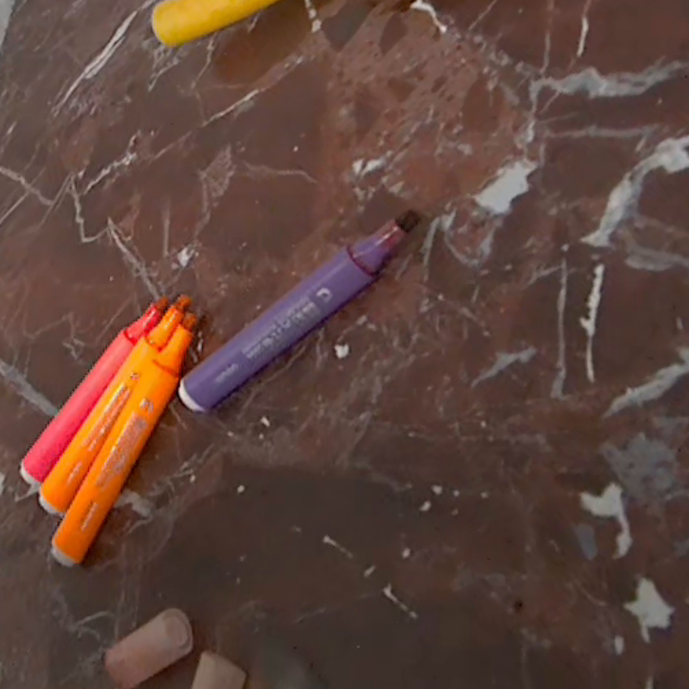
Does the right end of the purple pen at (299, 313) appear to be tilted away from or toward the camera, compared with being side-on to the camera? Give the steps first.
Ends: right (418, 217); left (184, 405)
Axis, left to right (right, down, forward): [0.72, -0.54, -0.44]
Result: Toward
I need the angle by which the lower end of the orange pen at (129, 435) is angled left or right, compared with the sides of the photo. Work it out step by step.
Ends: lower (61, 562); upper (195, 314)
Result: Left by 28°
